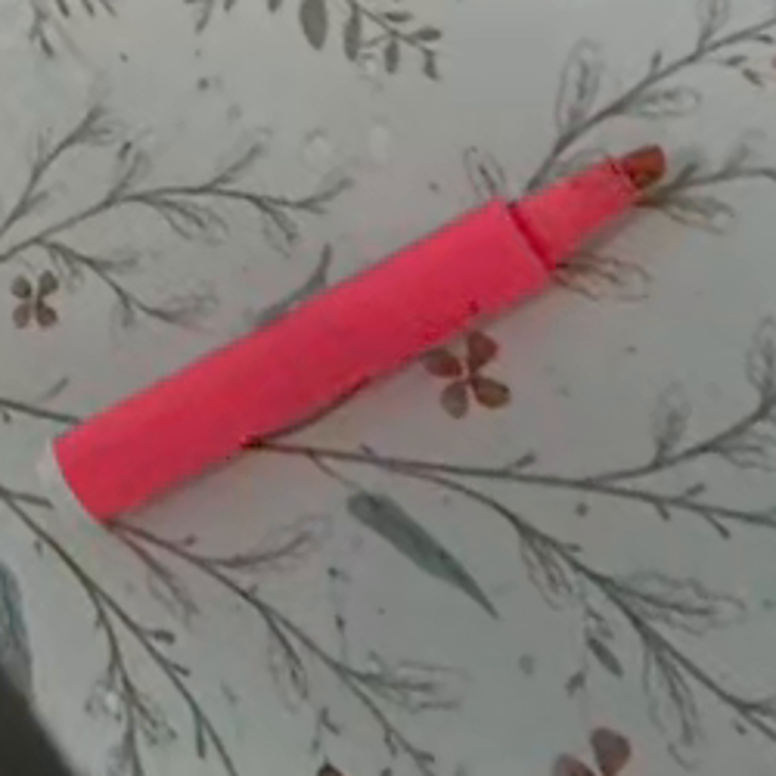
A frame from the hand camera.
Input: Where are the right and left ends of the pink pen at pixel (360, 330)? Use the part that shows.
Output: (666, 163) and (71, 489)
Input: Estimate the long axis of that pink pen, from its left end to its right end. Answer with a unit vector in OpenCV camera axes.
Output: (0.86, -0.49, -0.15)
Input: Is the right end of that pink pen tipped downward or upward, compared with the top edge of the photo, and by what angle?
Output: 29 deg upward.
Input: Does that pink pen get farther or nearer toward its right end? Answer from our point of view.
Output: Nearer.
